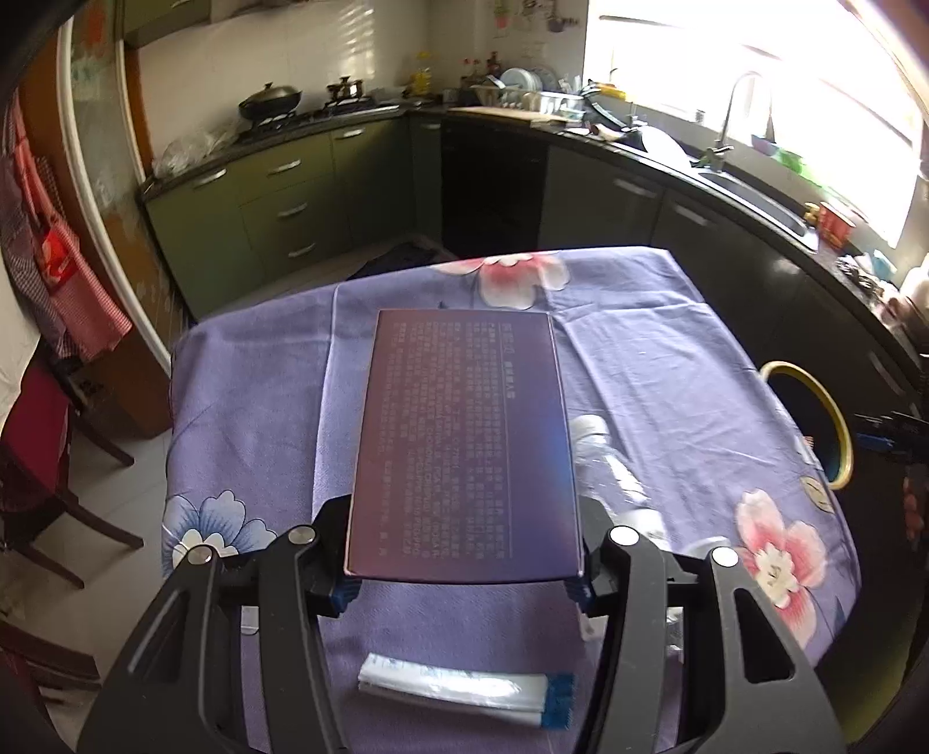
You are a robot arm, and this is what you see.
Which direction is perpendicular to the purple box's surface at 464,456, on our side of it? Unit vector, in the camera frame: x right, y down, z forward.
x=0.01, y=-0.52, z=-0.86
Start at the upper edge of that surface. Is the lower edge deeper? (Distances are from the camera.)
No.
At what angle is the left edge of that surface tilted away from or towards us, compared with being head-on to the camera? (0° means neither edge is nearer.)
1 degree towards.
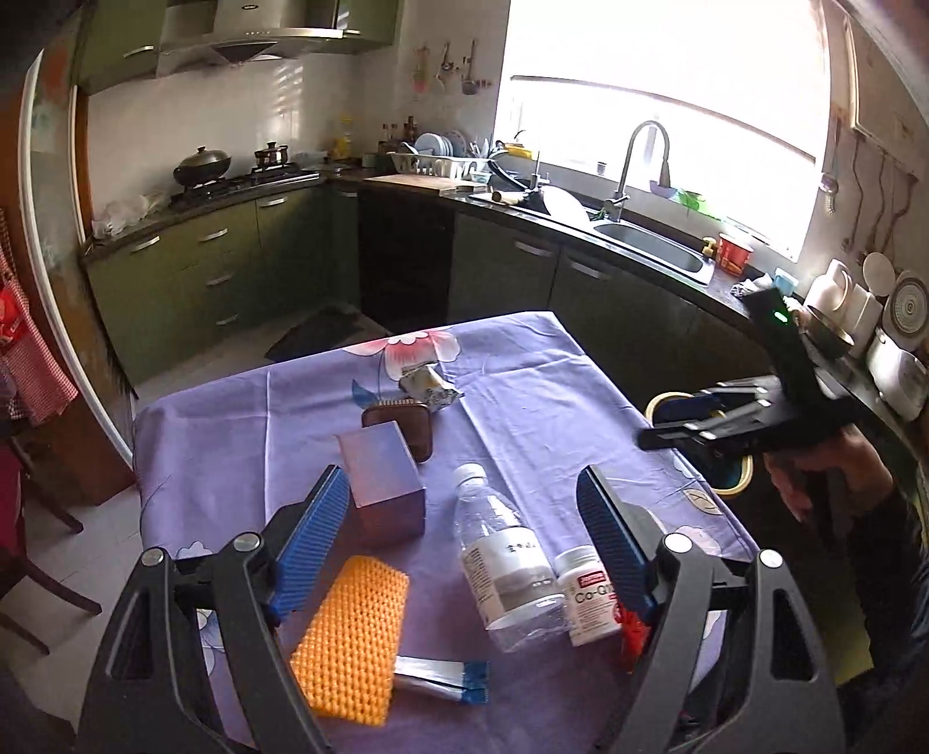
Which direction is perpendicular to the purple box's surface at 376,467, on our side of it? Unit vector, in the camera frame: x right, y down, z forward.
x=0.09, y=-0.76, z=-0.64
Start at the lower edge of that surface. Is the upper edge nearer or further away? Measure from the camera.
Further away.
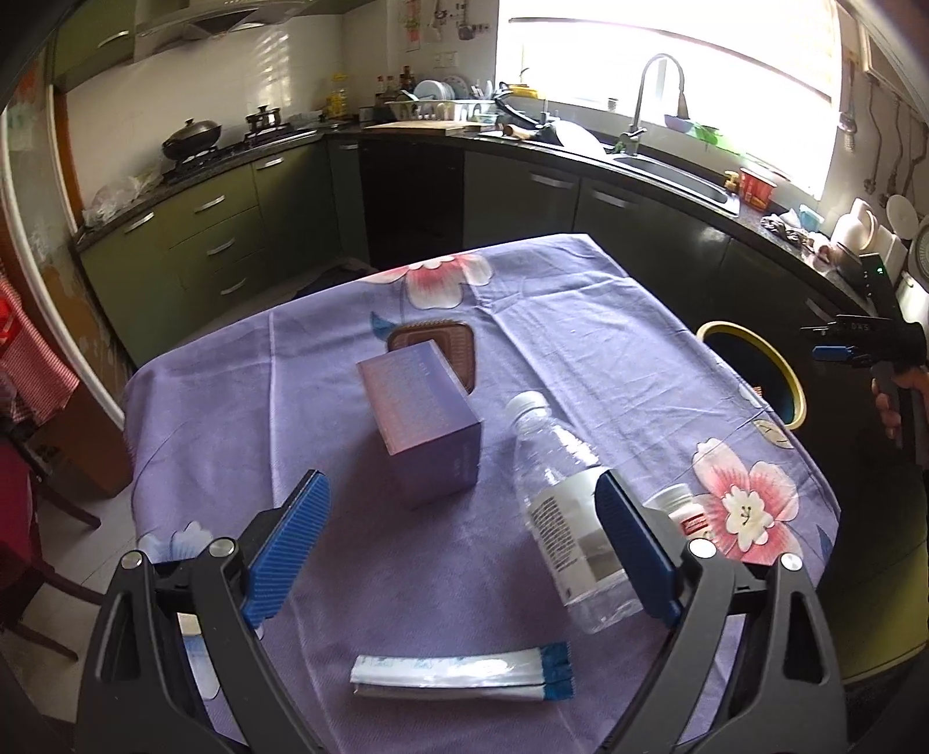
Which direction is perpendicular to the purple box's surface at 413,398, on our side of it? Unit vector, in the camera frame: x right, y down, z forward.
x=0.02, y=-0.68, z=-0.73
